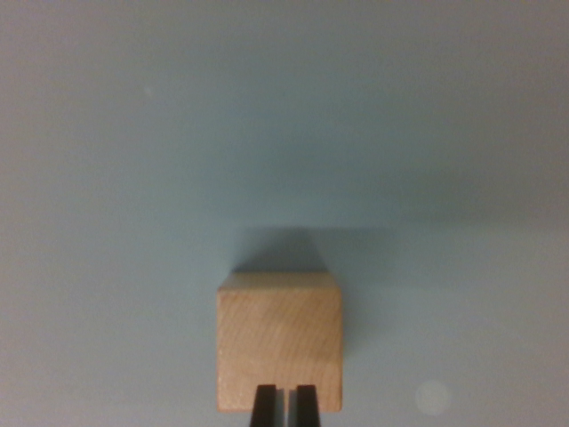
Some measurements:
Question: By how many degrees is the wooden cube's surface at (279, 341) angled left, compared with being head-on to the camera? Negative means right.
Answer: 1

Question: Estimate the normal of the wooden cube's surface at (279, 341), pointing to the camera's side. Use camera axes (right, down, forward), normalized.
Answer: x=0.00, y=0.02, z=-1.00

